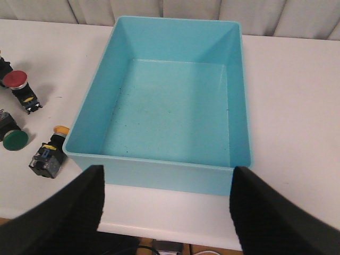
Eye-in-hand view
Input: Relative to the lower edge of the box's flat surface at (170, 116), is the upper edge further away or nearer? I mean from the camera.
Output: further away
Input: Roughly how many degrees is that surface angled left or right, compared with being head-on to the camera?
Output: 2 deg right
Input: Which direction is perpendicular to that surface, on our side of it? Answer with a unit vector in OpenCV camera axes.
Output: (0.02, -0.59, -0.81)
